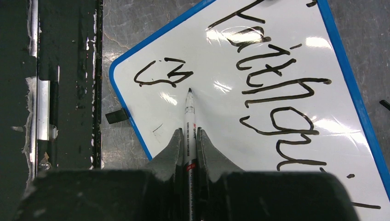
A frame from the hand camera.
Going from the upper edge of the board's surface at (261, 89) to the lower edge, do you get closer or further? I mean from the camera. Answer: further
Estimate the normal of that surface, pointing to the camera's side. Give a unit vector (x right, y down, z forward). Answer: (-0.36, 0.27, -0.89)
